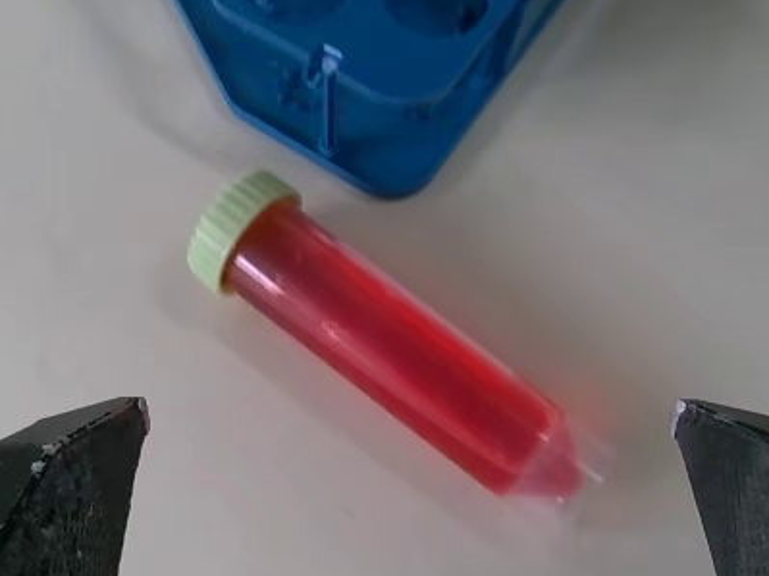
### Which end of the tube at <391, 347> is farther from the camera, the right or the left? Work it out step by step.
Ends: left <211, 203>; right <575, 493>
Axis, right to left (right, down, forward): x=-0.77, y=-0.60, z=0.22
Result: The left end

